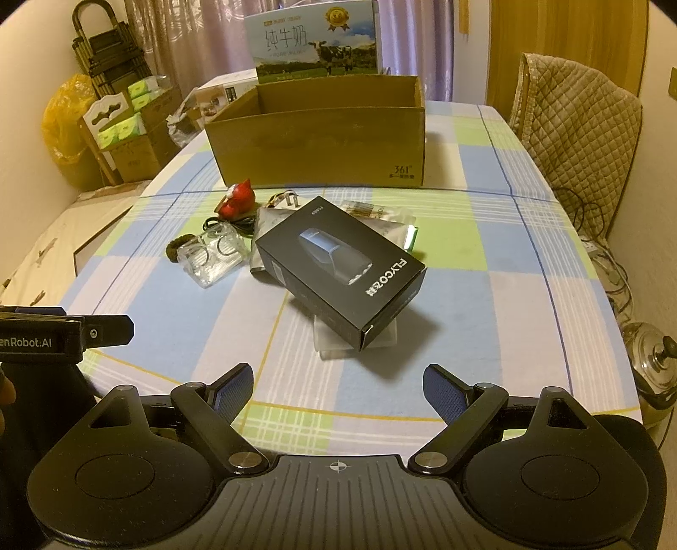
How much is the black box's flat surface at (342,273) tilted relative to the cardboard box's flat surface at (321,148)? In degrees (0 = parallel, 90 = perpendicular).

85 degrees

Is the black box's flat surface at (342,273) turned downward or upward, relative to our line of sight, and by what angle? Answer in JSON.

{"direction": "up", "degrees": 35}

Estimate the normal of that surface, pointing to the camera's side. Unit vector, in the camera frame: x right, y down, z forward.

(-0.06, -0.57, -0.82)

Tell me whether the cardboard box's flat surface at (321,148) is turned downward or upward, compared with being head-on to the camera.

down

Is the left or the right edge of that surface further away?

the left edge

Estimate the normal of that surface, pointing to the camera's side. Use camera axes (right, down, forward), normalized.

(-0.17, 0.76, -0.63)

